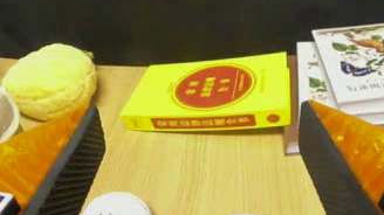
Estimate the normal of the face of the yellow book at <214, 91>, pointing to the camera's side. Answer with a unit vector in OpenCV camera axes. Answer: [-0.24, -0.74, -0.63]
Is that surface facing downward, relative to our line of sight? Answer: No.
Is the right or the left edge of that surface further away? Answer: Left.
